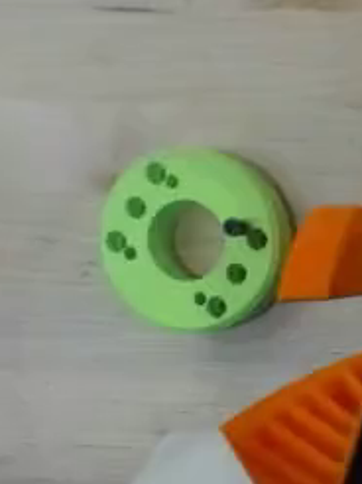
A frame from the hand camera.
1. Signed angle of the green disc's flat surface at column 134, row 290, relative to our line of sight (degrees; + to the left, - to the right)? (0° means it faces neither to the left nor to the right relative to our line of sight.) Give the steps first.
Normal (right, down, forward): (-0.50, -0.01, -0.86)
Result: 33
